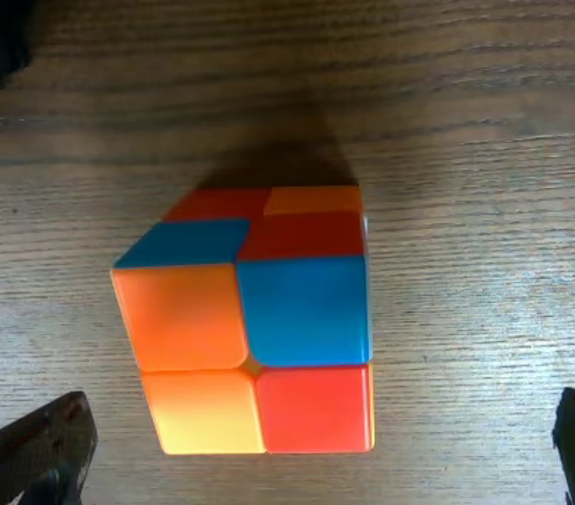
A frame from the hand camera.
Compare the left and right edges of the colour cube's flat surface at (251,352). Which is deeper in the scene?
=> left
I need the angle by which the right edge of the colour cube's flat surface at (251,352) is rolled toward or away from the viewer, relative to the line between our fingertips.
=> toward by 3 deg
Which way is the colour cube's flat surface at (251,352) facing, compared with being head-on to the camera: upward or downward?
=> down
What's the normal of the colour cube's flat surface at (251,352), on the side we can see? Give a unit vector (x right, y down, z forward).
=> x=-0.10, y=0.39, z=-0.91
